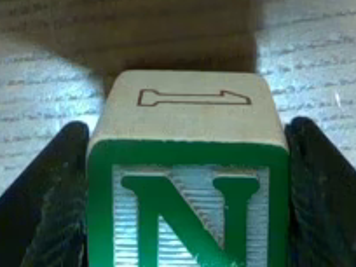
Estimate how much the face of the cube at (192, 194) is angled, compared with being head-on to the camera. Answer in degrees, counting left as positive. -1
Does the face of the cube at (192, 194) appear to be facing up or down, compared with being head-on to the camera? Down.
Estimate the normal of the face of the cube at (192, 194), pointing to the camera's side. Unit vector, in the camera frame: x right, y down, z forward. [0.00, 0.37, -0.93]
